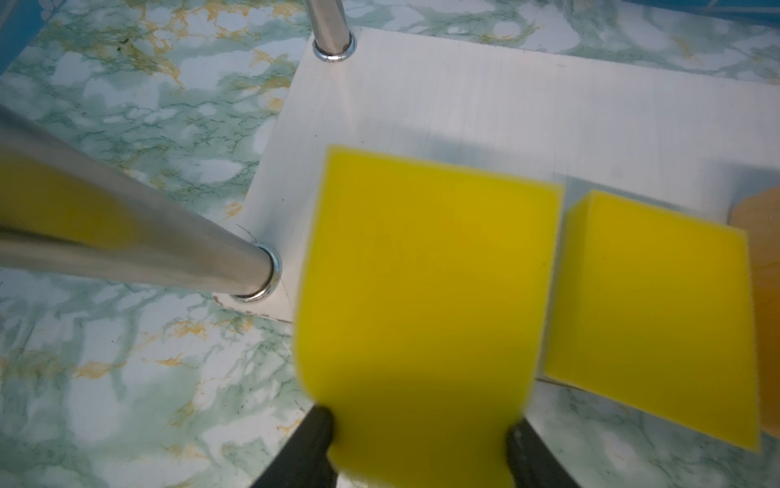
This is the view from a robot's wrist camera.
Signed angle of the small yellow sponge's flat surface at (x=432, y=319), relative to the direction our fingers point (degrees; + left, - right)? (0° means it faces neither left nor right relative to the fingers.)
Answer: 7
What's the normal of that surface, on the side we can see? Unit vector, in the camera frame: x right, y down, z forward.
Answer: [-0.18, -0.05, -0.98]
